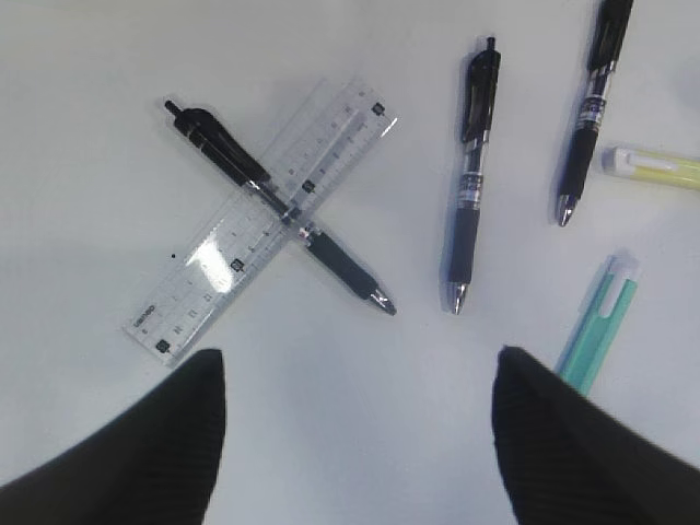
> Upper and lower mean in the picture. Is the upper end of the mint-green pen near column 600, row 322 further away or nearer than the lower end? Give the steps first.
Ends: upper column 629, row 255; lower column 572, row 389
Axis, lower to upper (right, down, forward): x=0.44, y=-0.89, z=0.10
Result: further away
